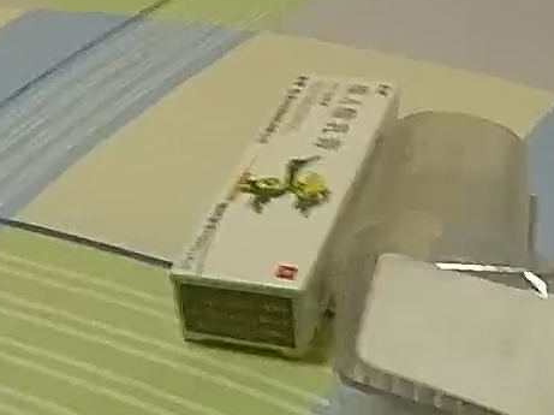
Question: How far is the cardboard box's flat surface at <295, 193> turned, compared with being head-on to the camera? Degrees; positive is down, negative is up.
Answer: -55

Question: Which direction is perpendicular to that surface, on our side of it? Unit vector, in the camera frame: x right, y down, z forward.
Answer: (-0.09, -0.81, -0.58)

